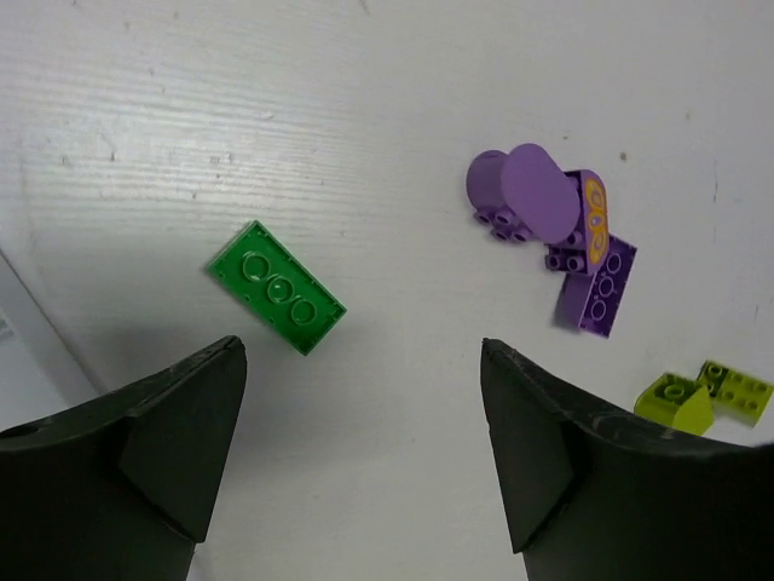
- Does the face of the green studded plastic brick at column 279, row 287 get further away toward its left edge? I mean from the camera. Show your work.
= Normal (right, down, forward): (0.42, 0.14, -0.90)
Result: no
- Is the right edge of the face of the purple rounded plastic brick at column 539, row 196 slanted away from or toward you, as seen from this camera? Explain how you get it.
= Normal (right, down, forward): (0.43, 0.15, -0.89)
Result: away
